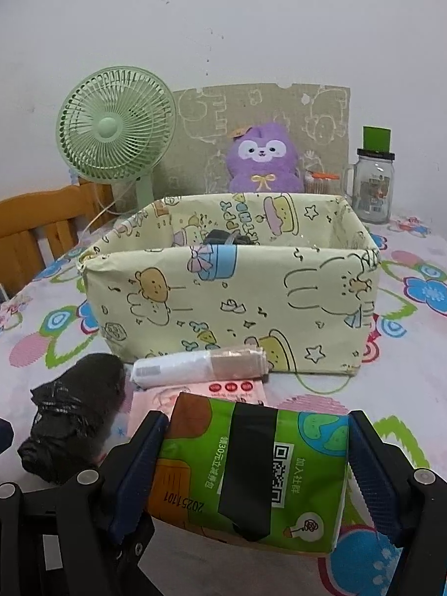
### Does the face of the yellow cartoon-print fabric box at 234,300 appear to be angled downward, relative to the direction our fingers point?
Yes.

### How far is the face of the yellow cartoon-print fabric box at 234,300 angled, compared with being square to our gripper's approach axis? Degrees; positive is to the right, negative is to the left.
-5

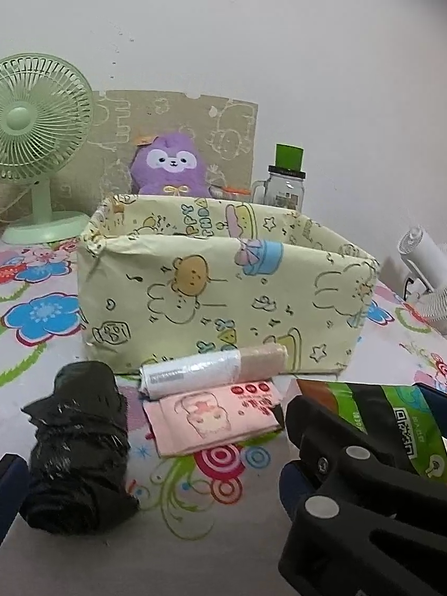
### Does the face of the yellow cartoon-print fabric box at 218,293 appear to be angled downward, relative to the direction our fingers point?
Yes.

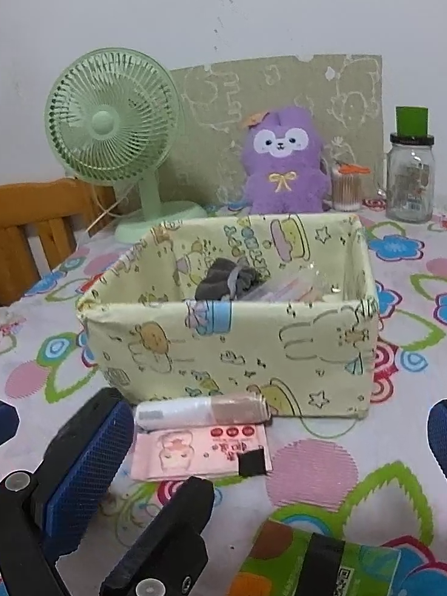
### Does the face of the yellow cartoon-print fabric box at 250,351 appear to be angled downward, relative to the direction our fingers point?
Yes.

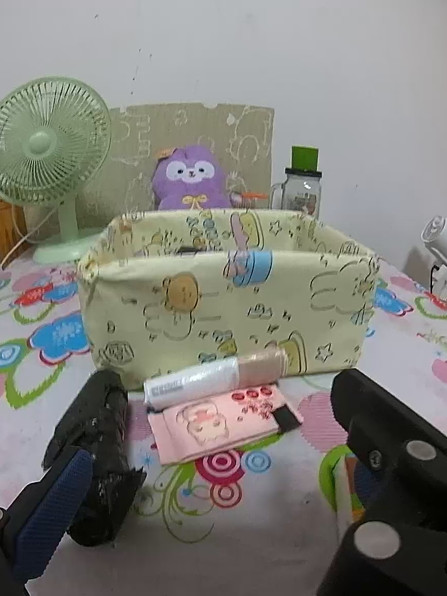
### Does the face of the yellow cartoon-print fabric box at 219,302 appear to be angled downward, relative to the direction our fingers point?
Yes.

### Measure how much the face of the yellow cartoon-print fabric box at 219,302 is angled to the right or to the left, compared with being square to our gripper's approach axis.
10° right.

